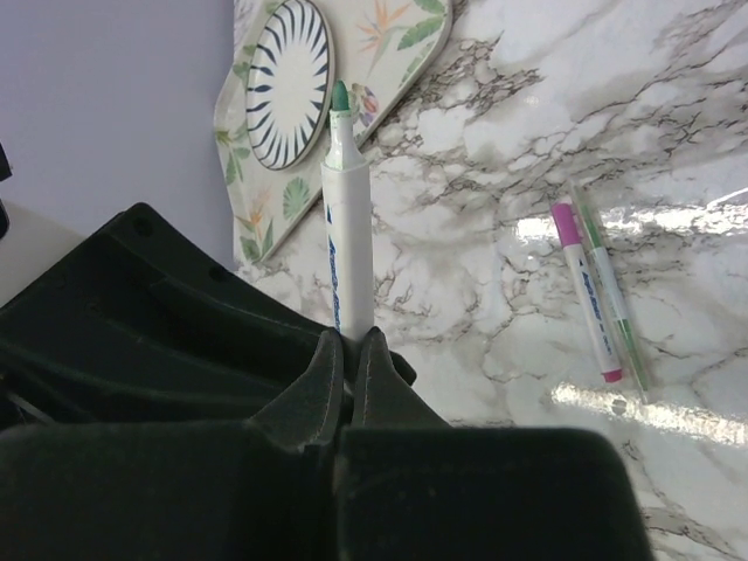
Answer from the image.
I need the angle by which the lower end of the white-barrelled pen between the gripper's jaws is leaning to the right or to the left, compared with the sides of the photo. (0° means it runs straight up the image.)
right by 4 degrees

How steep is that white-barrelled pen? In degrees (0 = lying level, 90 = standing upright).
17 degrees

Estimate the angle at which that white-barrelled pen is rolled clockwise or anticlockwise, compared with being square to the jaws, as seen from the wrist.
anticlockwise by 2 degrees

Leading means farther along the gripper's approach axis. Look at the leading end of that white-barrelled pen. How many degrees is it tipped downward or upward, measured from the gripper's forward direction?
up by 66 degrees

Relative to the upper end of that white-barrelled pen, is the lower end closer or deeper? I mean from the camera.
deeper

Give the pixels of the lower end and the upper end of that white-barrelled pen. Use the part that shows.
column 358, row 349 and column 337, row 81

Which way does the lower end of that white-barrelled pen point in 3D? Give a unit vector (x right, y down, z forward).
[0.05, 0.90, 0.43]

